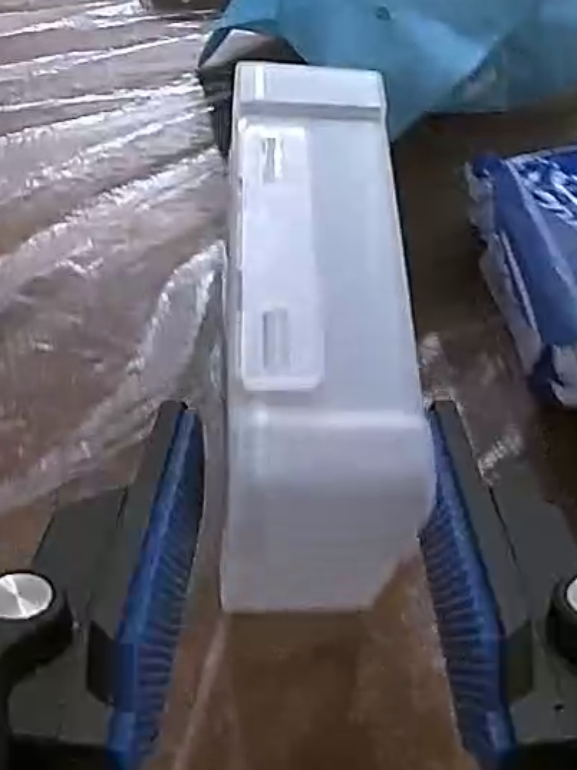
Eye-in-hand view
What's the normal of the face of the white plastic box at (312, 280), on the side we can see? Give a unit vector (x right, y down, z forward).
x=0.05, y=-0.54, z=-0.84
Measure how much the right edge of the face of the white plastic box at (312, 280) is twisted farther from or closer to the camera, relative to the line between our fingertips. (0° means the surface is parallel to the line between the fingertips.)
Farther from the camera by 3°
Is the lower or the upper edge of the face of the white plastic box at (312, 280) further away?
The upper edge
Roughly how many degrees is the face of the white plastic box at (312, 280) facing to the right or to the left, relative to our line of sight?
To the right by 5°
